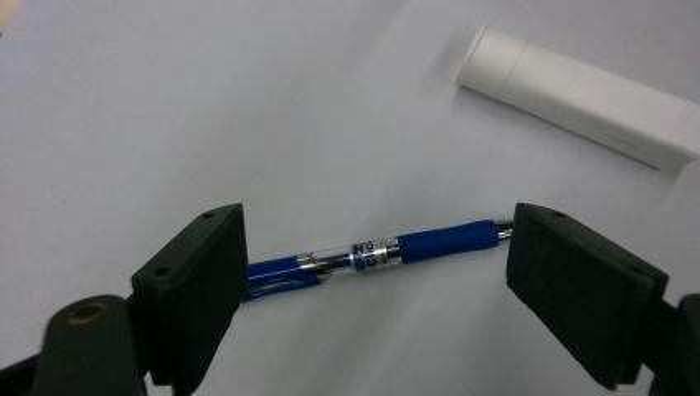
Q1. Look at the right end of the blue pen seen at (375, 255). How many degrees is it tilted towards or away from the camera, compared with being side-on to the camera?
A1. 7 degrees towards.

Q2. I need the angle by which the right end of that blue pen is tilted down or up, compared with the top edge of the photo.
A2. 11 degrees up.

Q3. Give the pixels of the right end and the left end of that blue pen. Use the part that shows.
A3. (512, 228) and (242, 281)

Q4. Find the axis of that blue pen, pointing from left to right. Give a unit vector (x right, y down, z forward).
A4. x=0.97, y=-0.21, z=-0.14

